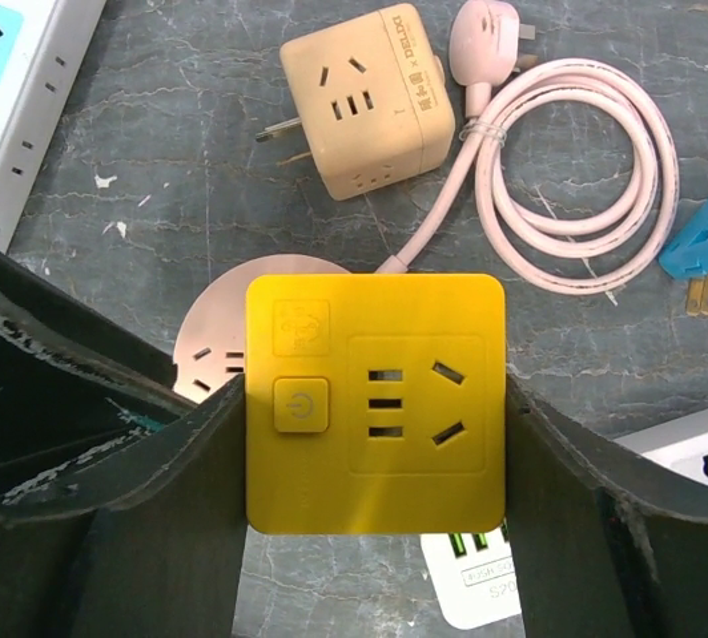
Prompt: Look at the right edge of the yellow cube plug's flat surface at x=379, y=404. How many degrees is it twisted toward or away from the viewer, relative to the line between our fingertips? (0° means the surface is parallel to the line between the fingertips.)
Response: 0°.

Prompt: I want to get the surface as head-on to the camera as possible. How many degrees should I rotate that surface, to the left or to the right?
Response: 0°.

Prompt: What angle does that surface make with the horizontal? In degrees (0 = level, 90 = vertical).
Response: 2°.

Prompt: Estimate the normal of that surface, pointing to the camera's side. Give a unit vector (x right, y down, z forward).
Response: (-0.05, -0.02, -1.00)

